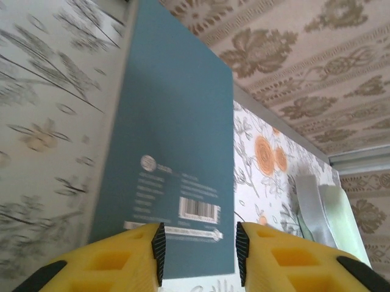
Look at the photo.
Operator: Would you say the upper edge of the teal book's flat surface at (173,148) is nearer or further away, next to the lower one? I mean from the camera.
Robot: Further away
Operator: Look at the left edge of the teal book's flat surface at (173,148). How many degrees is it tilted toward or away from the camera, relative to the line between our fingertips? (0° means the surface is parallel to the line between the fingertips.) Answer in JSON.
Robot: {"direction": "toward", "degrees": 47}
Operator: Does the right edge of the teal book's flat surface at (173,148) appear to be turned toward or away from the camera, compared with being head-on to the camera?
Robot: Away
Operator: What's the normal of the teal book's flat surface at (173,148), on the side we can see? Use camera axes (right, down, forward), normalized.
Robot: [0.71, -0.22, -0.67]
